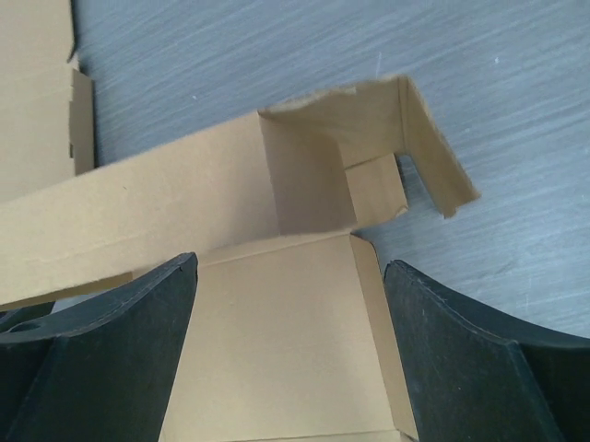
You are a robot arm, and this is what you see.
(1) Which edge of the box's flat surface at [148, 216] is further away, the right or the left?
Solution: the left edge
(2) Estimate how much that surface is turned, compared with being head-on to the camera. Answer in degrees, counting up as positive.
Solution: 10
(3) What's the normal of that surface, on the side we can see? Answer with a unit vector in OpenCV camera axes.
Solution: x=-0.32, y=-0.13, z=-0.94
